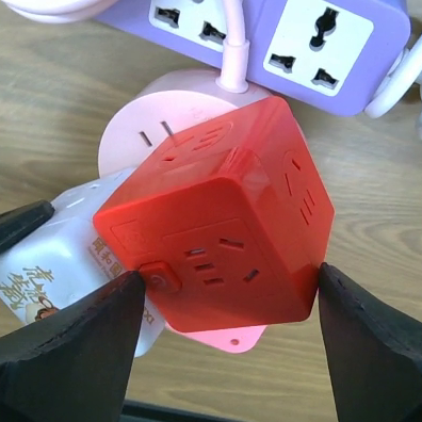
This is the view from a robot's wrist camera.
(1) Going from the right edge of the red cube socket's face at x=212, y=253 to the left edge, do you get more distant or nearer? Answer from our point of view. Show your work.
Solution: Normal (right, down, forward): (-0.26, 0.57, -0.78)
Result: more distant
